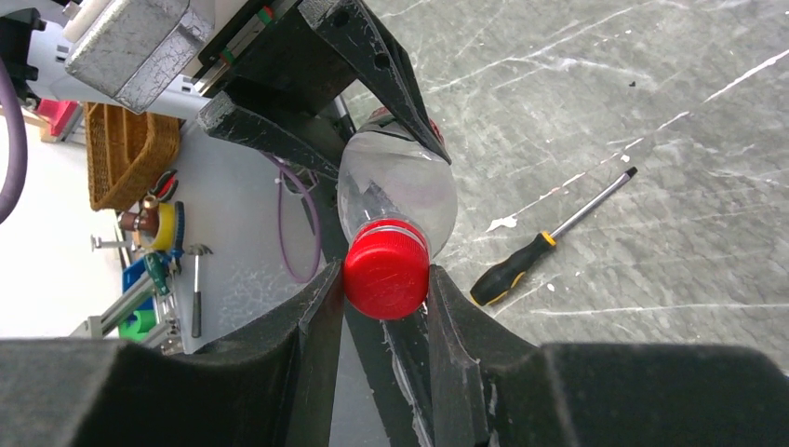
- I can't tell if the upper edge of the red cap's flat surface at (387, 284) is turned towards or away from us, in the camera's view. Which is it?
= towards us
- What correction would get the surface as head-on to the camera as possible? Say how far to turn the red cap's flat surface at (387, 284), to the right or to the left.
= 0 degrees
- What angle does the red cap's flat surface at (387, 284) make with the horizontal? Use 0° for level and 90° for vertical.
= 44 degrees
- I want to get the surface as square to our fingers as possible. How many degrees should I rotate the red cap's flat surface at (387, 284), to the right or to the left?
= turn it 2 degrees to the left
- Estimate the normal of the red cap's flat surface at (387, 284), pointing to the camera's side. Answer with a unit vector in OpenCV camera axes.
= [0.01, 0.34, -0.94]
